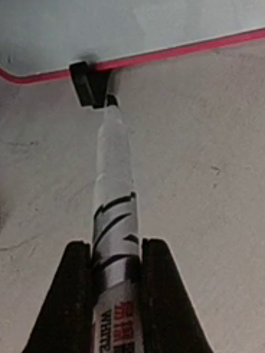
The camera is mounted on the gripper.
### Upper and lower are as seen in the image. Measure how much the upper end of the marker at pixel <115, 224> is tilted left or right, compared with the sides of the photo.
Left by 1°.

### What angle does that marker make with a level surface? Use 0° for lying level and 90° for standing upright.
30°.

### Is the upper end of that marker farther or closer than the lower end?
Farther.

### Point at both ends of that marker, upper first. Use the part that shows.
<114, 95> and <116, 352>

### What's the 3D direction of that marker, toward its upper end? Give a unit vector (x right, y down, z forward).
x=-0.04, y=-0.63, z=0.78

